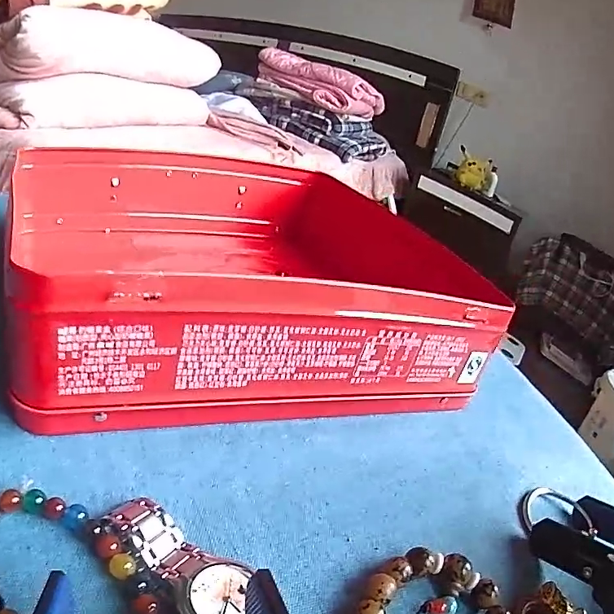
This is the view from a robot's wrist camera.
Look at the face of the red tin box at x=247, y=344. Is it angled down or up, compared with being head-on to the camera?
down

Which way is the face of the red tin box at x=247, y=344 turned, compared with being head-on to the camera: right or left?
right

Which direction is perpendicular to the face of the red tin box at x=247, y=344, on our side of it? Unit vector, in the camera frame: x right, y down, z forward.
x=0.45, y=0.48, z=-0.75

